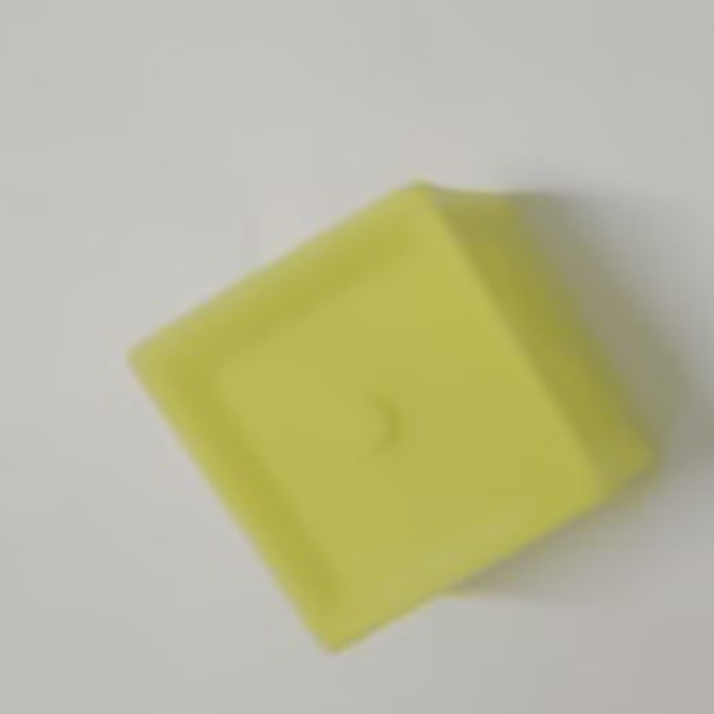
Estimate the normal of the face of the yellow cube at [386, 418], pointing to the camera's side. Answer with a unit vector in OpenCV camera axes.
(-0.33, 0.07, -0.94)

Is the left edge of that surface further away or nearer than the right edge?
Further away

